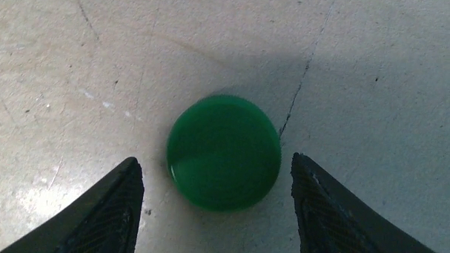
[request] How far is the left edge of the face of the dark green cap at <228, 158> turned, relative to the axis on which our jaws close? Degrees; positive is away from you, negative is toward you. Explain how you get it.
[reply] Normal (right, down, forward): (-0.03, 0.12, -0.99)
Line between the fingertips: (1.00, -0.01, 0.02)
Result: 3
